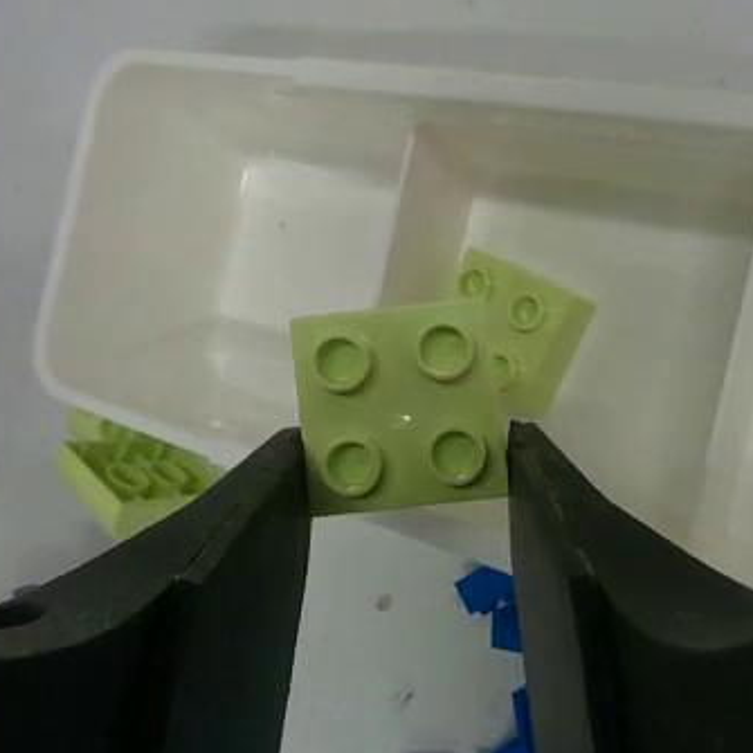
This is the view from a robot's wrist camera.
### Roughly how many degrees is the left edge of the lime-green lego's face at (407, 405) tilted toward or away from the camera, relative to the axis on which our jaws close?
2° toward the camera.

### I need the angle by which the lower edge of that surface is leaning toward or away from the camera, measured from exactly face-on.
4° toward the camera.

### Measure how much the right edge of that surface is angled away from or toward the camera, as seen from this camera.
1° toward the camera.

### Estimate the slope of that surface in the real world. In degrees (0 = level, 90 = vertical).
29°.

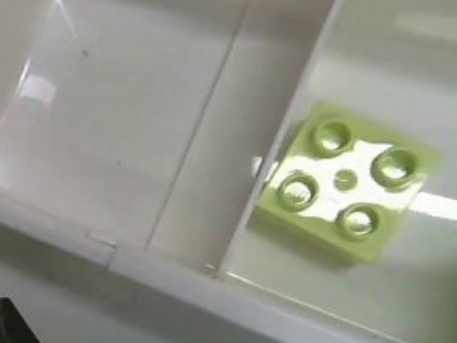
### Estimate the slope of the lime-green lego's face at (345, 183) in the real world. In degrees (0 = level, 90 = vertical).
4°.

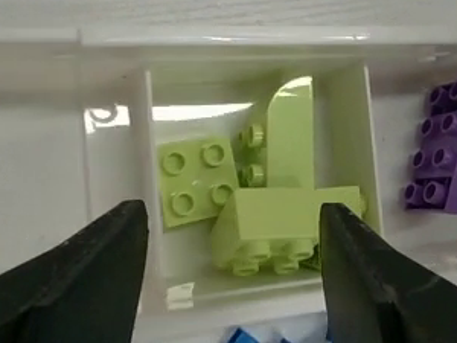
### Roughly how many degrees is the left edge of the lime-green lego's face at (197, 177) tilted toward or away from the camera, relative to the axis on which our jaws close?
17° toward the camera.

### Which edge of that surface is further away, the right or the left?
The right edge.

